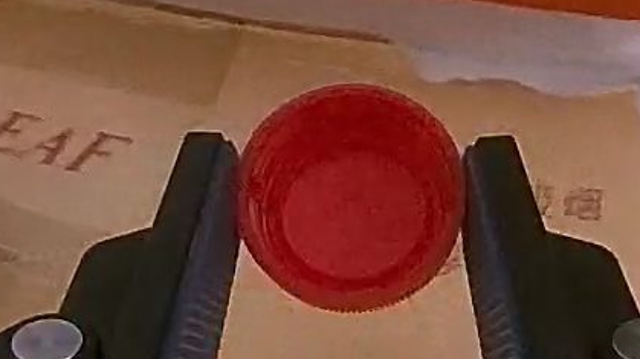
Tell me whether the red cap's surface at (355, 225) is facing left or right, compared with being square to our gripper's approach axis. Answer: Left
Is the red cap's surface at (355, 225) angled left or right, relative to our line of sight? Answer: Left
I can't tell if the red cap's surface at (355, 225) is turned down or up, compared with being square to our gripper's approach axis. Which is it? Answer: Up
